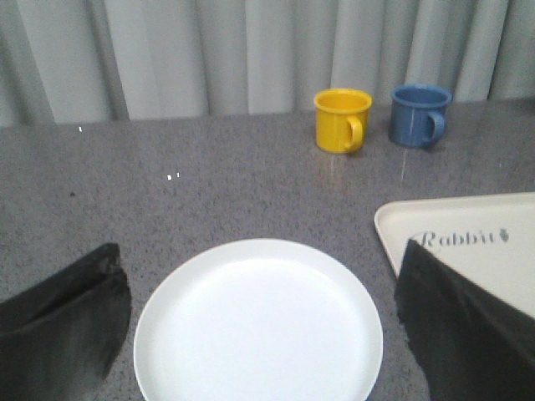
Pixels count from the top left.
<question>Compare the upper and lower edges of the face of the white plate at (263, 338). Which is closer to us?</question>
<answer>The lower edge.</answer>
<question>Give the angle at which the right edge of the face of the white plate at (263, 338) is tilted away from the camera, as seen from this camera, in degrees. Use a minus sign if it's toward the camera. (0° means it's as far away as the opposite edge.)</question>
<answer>-4</answer>
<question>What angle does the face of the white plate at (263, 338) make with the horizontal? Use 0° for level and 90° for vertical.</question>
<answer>1 degree.</answer>
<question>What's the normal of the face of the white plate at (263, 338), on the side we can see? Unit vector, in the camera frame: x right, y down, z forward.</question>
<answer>(-0.04, -0.79, -0.61)</answer>
